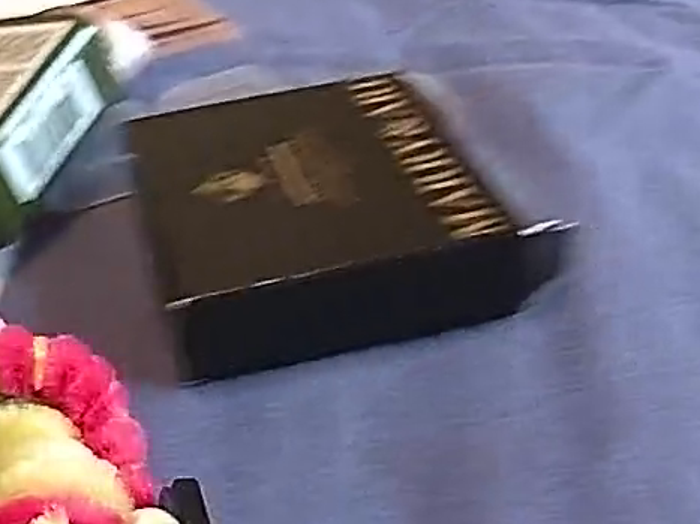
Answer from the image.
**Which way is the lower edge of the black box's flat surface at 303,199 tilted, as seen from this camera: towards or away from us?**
towards

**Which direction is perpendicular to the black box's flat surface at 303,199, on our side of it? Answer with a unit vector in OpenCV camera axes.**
[0.00, -0.77, -0.64]

